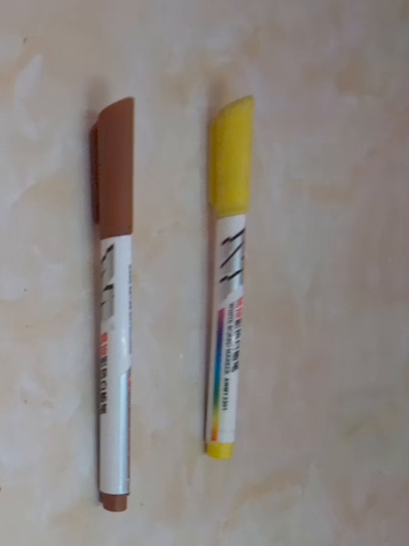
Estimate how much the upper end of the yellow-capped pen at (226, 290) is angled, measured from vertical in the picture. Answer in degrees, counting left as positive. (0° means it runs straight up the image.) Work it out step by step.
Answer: Ends: upper (231, 101); lower (222, 459)
Result: -1
